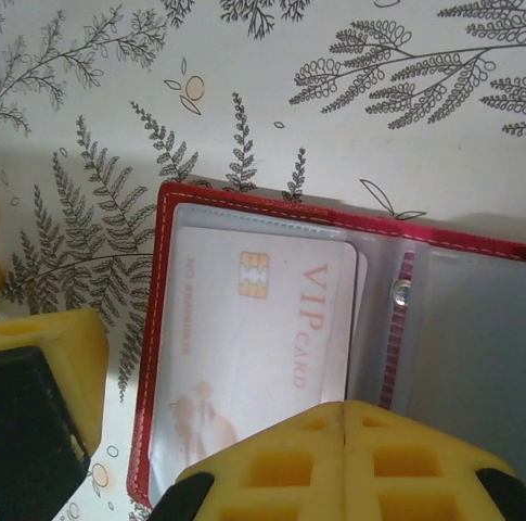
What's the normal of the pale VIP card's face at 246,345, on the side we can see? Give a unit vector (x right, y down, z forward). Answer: [-0.59, 0.04, -0.81]
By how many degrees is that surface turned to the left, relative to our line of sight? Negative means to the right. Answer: 39
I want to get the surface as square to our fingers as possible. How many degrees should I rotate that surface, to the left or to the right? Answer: Turn it right by 28°.
